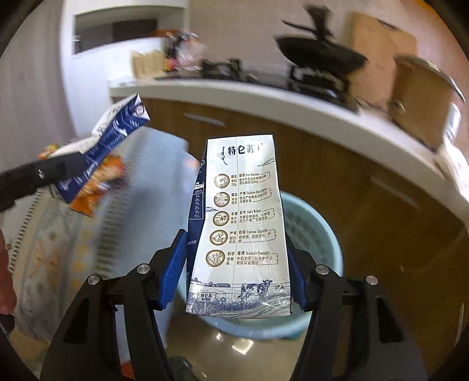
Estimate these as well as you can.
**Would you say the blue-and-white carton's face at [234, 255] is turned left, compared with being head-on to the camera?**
Yes.

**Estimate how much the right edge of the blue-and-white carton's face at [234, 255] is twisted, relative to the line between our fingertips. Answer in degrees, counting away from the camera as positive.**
-9

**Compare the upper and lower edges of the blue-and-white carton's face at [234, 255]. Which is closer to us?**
The lower edge.

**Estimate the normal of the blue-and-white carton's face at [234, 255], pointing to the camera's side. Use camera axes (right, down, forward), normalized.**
(-0.15, -0.62, -0.77)

